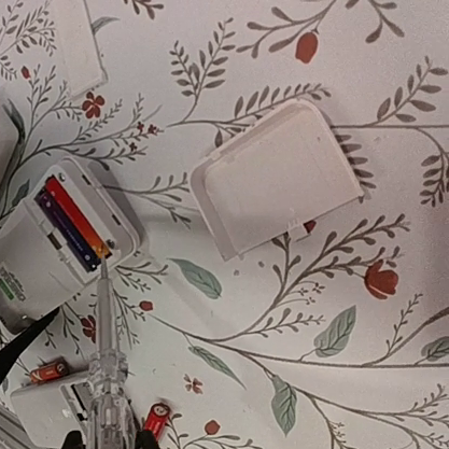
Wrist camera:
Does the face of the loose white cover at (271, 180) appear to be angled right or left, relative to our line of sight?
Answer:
Left.
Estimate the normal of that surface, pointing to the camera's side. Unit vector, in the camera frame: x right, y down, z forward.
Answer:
x=-0.40, y=0.20, z=-0.90
